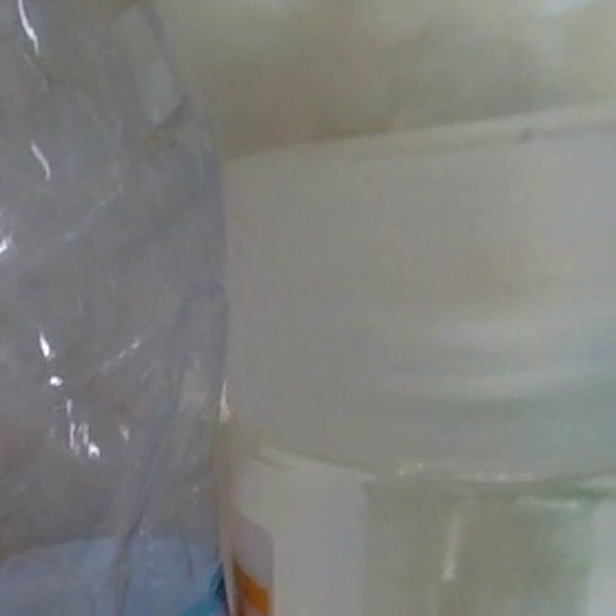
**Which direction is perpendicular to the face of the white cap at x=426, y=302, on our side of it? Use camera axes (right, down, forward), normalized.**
x=0.36, y=0.17, z=-0.92

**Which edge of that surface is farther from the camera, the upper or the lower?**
lower

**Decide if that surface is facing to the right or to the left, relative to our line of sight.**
right

